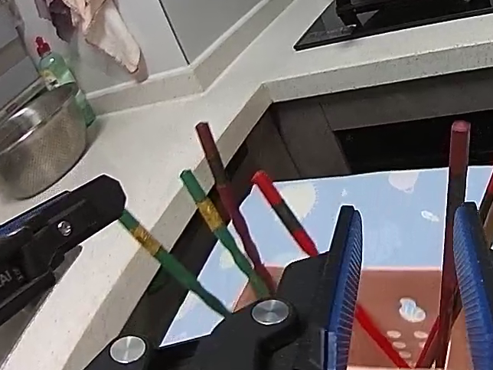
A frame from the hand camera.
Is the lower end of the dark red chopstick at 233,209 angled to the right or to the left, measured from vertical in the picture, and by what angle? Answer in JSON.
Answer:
{"direction": "right", "degrees": 23}
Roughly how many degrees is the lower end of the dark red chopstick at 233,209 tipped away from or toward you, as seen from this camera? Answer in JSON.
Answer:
{"direction": "away", "degrees": 13}
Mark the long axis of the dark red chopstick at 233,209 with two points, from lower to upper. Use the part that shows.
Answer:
270,294 and 199,122
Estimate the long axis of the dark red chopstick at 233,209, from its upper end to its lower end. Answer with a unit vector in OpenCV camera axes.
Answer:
x=0.36, y=0.92, z=0.18
